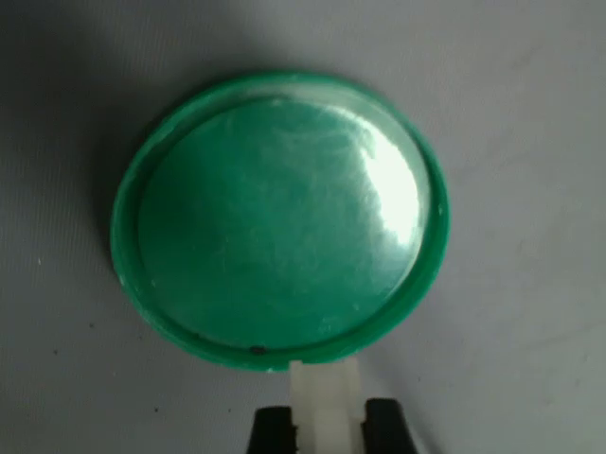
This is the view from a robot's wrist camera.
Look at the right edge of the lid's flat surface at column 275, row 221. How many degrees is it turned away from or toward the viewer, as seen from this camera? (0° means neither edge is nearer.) 6 degrees away
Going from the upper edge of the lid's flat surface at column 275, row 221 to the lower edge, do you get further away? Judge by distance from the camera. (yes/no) yes
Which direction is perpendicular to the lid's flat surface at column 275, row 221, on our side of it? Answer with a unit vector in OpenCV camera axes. x=0.13, y=0.48, z=-0.87
